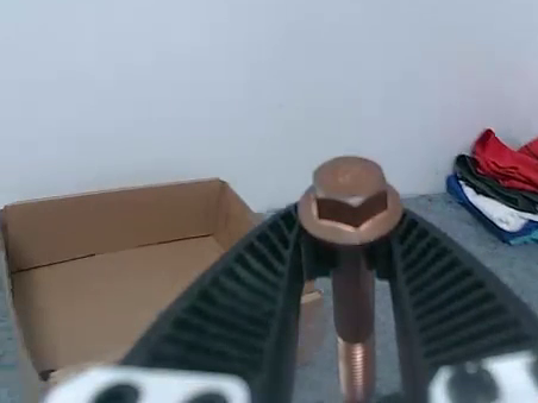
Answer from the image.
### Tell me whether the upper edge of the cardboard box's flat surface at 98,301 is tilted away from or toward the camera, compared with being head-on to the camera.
away

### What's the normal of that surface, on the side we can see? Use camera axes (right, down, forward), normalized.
(0.17, -0.84, -0.52)

